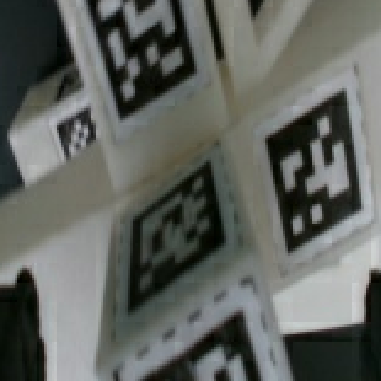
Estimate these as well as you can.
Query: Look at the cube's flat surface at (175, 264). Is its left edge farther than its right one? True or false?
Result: true
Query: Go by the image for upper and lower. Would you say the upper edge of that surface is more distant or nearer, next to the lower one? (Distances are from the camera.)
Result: more distant
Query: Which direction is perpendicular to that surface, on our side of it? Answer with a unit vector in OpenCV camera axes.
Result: [-0.38, -0.81, -0.45]
